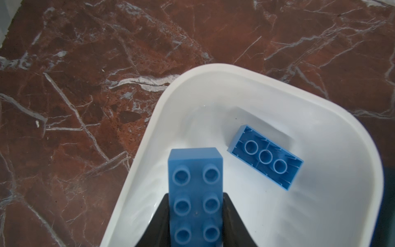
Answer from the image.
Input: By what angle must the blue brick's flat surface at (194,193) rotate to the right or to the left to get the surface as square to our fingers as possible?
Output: Turn it to the left by 4 degrees
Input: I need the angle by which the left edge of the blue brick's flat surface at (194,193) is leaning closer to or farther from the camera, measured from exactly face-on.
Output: Closer to the camera by 4 degrees
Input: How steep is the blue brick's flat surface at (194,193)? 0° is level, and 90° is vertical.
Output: 11 degrees
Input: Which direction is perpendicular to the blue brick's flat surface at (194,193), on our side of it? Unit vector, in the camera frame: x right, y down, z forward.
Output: (0.08, 0.06, -1.00)
